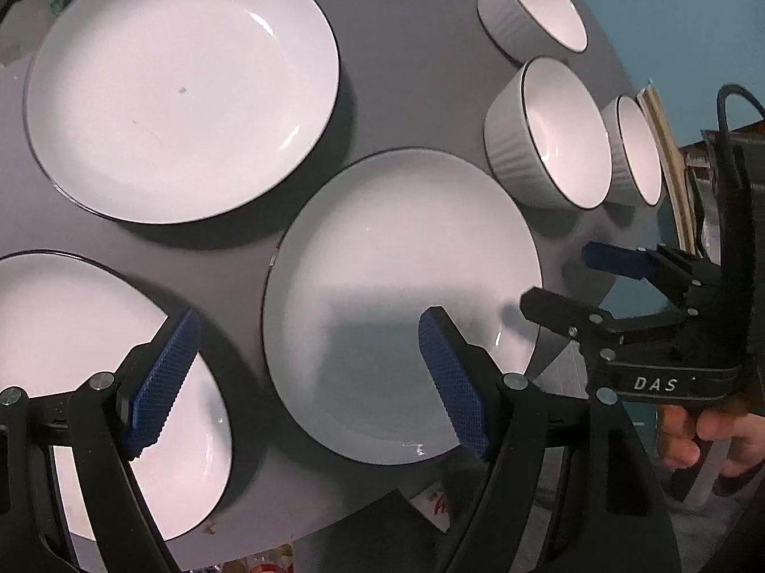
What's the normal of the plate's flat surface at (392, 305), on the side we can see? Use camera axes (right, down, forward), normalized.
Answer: (0.41, 0.05, -0.91)
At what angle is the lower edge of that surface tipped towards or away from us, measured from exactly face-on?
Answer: 6 degrees away from us.
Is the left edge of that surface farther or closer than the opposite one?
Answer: Closer.
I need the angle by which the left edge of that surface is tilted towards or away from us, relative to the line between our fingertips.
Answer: 11 degrees towards us.
